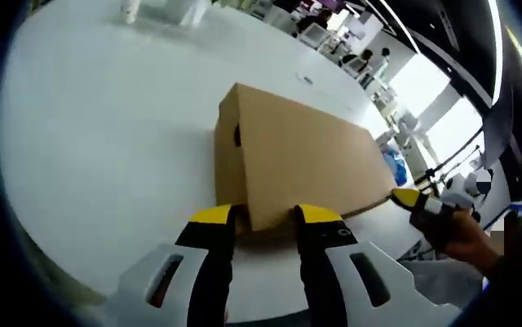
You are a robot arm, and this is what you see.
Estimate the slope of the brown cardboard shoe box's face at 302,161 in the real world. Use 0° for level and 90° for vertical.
3 degrees
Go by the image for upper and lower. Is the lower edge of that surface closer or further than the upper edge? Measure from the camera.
closer
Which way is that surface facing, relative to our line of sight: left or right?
right
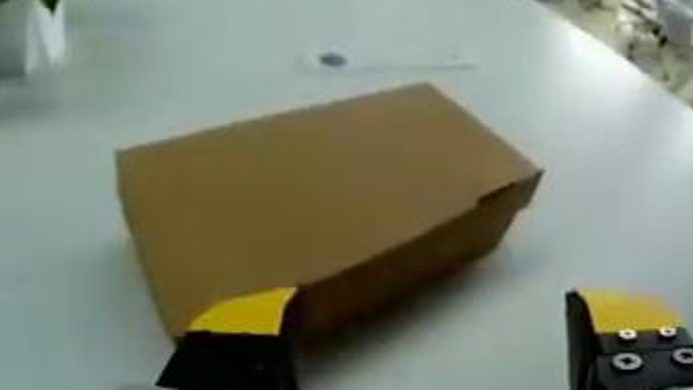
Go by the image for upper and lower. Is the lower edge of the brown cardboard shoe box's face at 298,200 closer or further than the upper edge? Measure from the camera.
closer
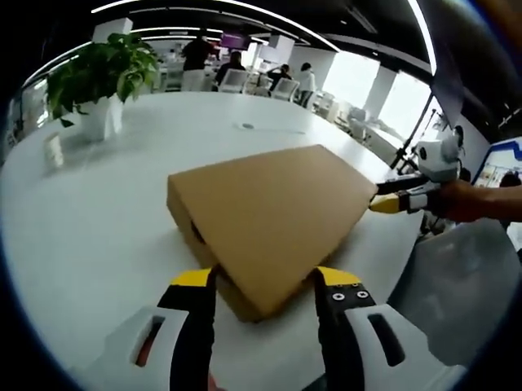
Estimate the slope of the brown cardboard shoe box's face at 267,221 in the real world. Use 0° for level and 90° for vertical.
1 degree
